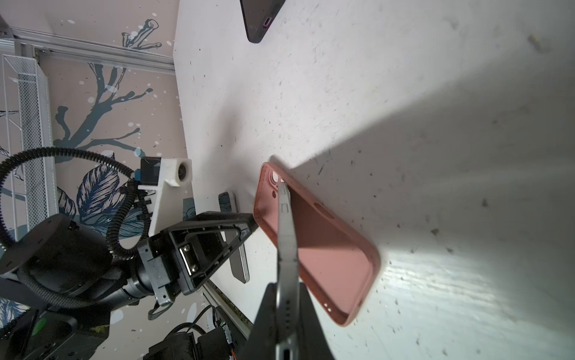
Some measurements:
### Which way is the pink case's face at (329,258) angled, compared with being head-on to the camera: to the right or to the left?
Left.

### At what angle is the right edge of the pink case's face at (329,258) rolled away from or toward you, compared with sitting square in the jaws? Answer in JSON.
{"direction": "toward", "degrees": 53}

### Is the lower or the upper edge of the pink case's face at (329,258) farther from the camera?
Lower.

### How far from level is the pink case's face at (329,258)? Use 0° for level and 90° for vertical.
4°.

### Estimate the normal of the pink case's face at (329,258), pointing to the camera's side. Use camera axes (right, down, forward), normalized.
x=-0.79, y=0.07, z=-0.61

